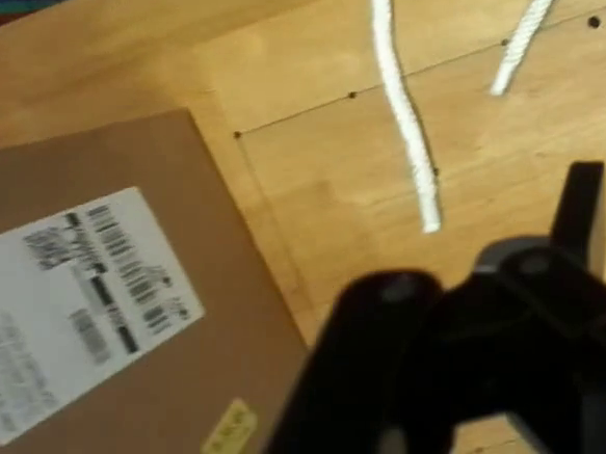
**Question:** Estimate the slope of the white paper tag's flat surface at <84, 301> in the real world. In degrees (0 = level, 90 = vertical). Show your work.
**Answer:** Normal (right, down, forward): (0.75, -0.34, -0.57)
Up: (-0.51, 0.30, -0.81)
Result: 89°

